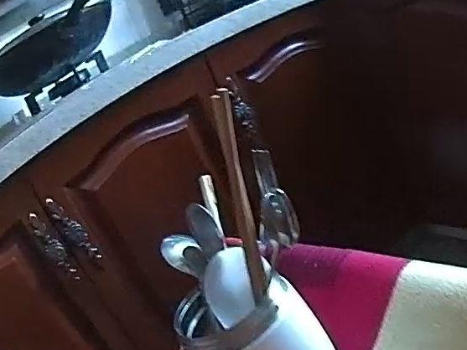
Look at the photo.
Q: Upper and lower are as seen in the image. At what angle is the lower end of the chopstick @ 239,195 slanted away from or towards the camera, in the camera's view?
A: Away from the camera by 14 degrees.
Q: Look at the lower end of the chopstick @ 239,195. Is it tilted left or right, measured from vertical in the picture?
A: Right.
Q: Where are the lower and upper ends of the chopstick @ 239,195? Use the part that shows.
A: 264,301 and 219,89
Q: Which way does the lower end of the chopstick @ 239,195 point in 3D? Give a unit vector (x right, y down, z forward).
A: x=0.22, y=0.96, z=0.19
